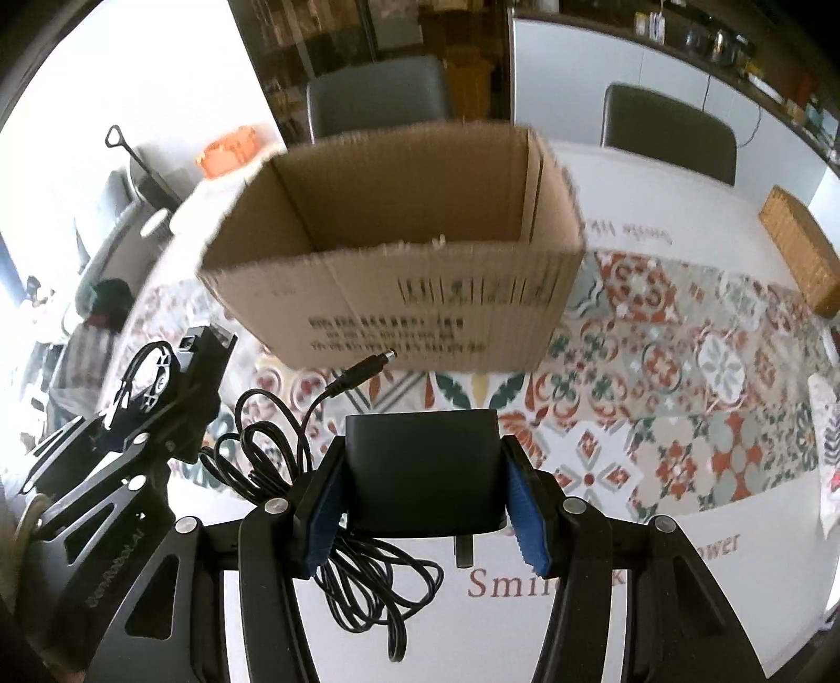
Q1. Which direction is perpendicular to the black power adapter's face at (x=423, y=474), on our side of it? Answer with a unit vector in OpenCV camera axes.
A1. x=-0.06, y=-0.37, z=-0.93

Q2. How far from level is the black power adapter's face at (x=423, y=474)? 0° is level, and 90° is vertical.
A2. 9°.

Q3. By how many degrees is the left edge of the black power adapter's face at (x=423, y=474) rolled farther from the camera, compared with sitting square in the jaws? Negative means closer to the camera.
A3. 3

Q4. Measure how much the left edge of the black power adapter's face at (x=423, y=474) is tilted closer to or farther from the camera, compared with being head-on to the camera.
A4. Farther by 3°.

